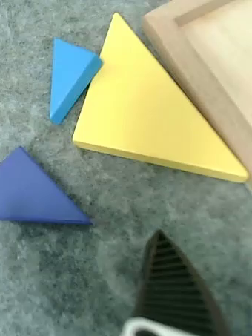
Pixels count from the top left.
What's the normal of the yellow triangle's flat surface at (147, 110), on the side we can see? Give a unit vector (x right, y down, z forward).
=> [0.02, -0.28, -0.96]
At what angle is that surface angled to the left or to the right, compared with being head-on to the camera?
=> to the right by 4°
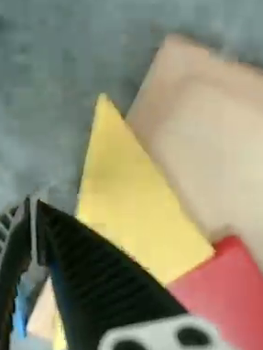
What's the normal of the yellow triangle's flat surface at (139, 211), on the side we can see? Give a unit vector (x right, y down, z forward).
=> [0.02, 0.29, -0.96]
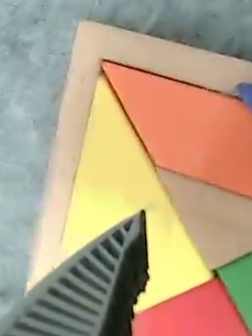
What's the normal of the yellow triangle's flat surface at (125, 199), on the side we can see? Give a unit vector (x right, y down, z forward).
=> [-0.40, 0.20, -0.89]
